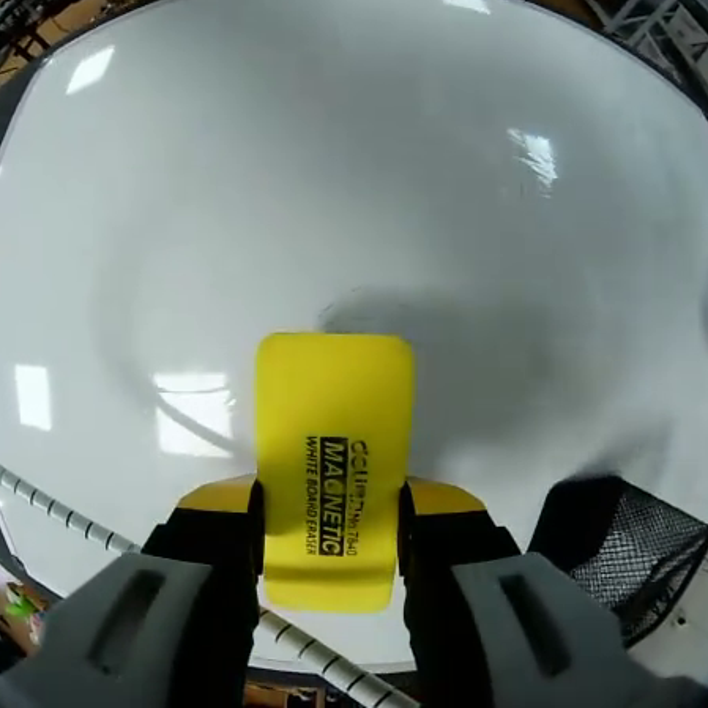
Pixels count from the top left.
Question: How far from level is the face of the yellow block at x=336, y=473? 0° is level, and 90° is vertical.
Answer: 3°

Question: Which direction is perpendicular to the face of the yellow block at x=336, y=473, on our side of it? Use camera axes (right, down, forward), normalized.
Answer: [0.02, 0.00, -1.00]

